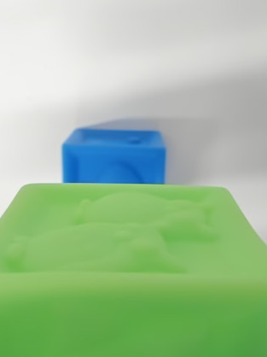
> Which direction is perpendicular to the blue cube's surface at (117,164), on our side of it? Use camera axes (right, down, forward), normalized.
x=0.03, y=0.36, z=-0.93
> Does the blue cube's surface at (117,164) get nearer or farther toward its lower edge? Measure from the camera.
farther
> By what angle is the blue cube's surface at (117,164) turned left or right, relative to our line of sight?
0°
